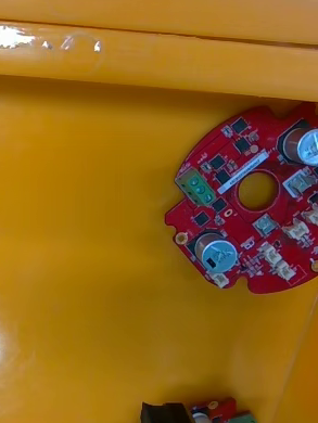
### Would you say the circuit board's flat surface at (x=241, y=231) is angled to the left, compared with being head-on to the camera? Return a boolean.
False

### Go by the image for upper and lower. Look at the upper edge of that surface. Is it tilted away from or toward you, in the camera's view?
Toward.

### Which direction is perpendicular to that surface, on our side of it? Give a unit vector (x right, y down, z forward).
[0.15, 0.20, -0.97]

